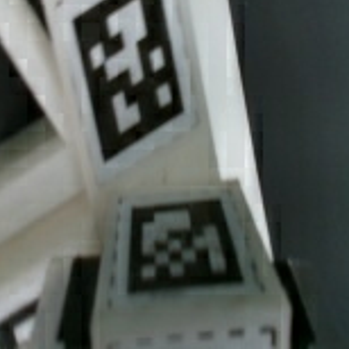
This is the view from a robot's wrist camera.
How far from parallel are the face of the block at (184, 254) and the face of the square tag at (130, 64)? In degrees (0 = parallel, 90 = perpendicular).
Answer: 86 degrees
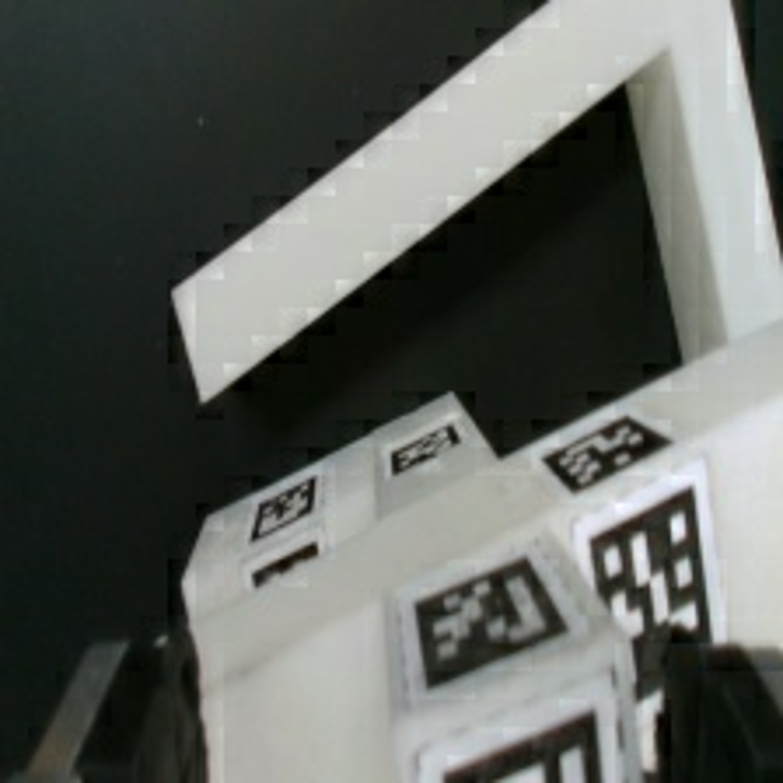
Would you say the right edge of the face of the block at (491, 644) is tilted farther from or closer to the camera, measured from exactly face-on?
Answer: closer to the camera
